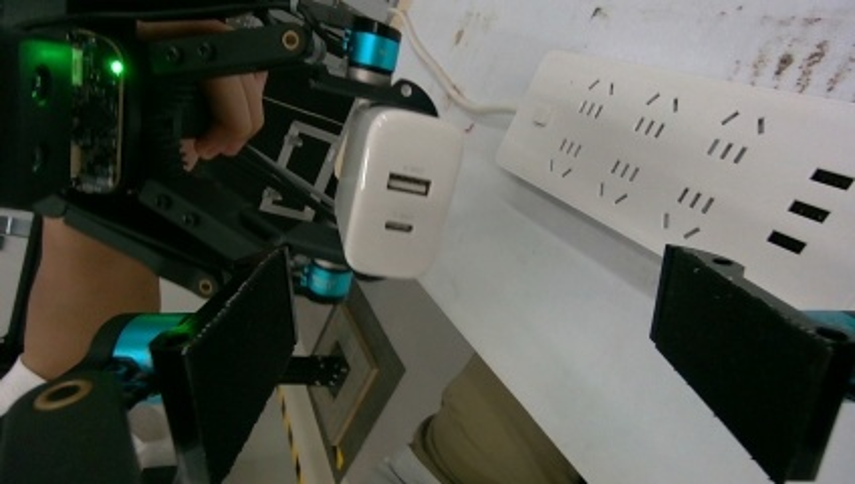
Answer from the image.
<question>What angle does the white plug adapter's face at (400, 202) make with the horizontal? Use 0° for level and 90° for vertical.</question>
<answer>71 degrees</answer>
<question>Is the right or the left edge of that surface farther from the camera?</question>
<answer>right</answer>
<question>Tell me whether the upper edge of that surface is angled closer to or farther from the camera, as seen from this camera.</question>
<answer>closer</answer>
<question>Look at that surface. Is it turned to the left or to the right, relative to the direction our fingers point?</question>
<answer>right</answer>
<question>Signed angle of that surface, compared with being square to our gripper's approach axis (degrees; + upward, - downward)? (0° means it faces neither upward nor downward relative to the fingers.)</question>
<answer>0</answer>
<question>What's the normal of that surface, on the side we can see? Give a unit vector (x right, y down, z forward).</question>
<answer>[0.20, 0.31, -0.93]</answer>
